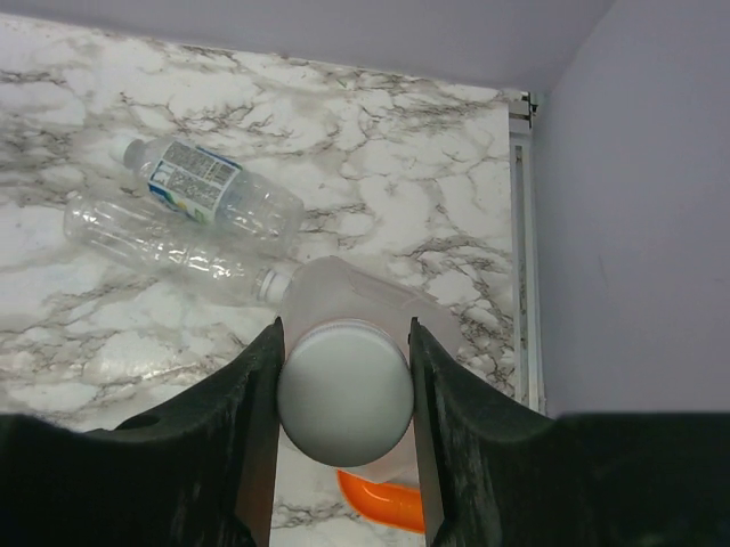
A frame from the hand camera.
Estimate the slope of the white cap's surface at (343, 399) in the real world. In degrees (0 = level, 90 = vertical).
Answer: 10 degrees.
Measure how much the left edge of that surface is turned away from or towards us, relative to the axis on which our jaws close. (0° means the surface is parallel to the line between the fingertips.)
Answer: 3 degrees towards.
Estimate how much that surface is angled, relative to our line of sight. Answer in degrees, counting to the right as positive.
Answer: 0
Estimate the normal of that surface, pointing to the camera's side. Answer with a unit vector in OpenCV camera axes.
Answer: (0.05, -0.12, -0.99)
